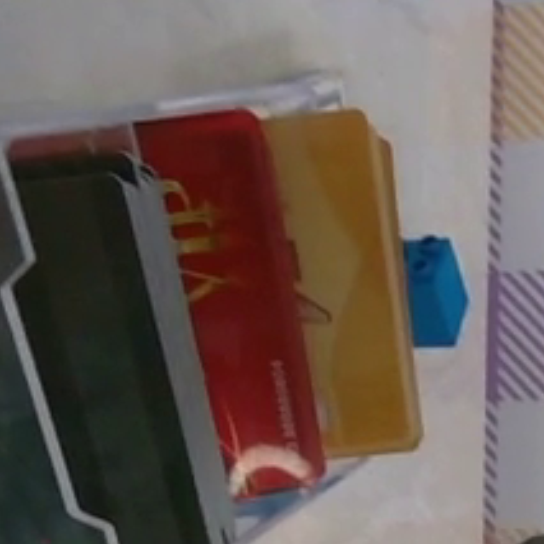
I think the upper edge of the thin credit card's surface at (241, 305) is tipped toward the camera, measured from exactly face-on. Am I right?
yes
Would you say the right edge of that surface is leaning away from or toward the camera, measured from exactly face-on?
away from the camera
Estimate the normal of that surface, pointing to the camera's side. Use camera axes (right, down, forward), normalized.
x=0.22, y=0.12, z=-0.97
